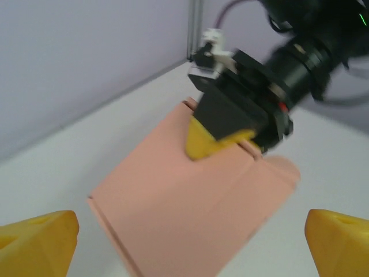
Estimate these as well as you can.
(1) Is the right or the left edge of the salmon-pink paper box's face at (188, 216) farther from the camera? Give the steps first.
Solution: Normal (right, down, forward): (-0.26, -0.37, -0.89)
Result: left
